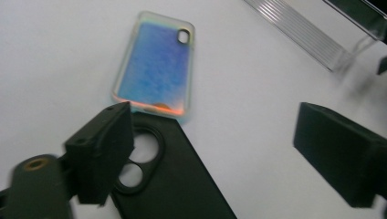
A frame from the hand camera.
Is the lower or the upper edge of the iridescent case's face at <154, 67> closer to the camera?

the lower edge

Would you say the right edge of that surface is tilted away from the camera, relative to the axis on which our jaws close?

yes

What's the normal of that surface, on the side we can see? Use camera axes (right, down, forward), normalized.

(0.28, -0.47, -0.84)

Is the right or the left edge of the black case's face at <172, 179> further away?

the right edge

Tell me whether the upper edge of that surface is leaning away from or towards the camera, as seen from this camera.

away from the camera

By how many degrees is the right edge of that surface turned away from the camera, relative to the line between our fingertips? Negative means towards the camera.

16

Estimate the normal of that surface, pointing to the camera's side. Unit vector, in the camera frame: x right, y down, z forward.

(0.28, -0.46, -0.84)

